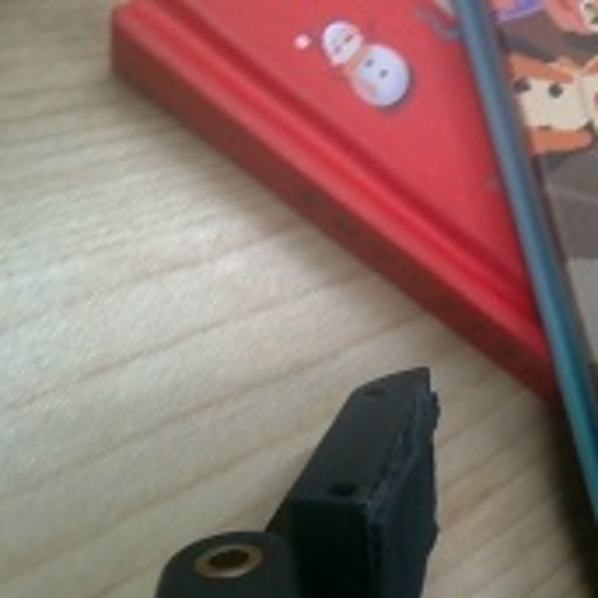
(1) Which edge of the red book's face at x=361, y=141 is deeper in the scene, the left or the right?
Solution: The right edge
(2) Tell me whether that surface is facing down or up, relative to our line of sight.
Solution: Up
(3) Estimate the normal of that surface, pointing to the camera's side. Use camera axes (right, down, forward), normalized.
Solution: [0.24, -0.28, -0.93]
